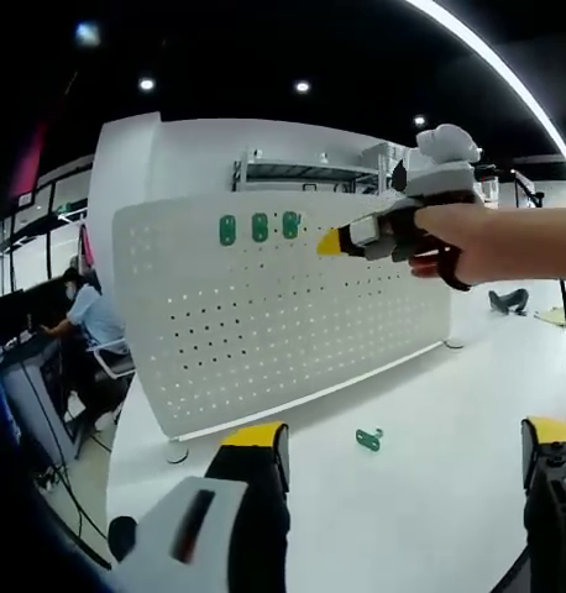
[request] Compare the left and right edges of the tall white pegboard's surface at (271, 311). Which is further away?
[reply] Right.
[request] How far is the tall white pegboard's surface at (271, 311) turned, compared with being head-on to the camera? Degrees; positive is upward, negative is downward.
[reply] -12
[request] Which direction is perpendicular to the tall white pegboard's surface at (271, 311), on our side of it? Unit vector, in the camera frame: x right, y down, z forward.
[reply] (0.31, 0.15, -0.94)
